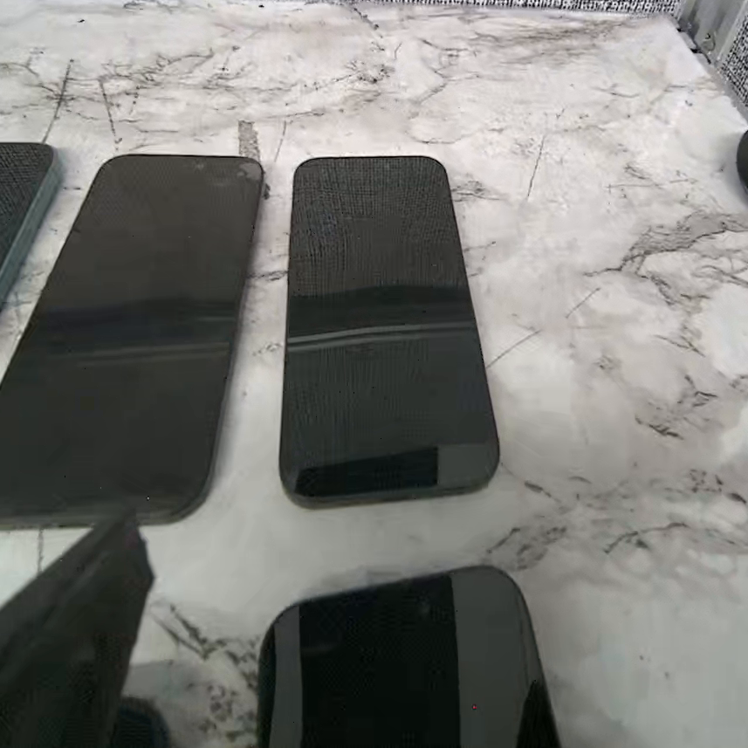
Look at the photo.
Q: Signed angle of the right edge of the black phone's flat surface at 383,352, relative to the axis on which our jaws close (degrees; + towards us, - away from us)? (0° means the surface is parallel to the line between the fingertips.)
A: -3
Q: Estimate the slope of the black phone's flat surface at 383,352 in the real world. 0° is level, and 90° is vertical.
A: 3°
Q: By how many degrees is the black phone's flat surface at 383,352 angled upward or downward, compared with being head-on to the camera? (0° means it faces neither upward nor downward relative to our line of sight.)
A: 31° up
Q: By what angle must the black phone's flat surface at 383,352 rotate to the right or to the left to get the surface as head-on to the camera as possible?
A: 0°
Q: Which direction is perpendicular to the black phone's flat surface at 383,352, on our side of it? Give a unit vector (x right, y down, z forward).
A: x=-0.01, y=-0.49, z=-0.87
